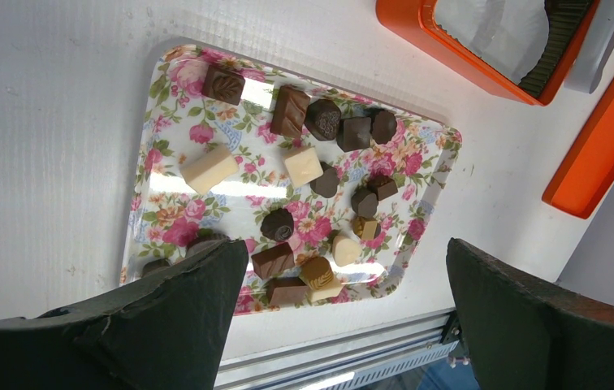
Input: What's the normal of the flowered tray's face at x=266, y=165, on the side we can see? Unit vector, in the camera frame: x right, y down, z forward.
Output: (0.43, 0.43, -0.79)
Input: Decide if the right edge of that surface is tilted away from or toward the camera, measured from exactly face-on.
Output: away from the camera
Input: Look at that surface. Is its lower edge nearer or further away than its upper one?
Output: further away
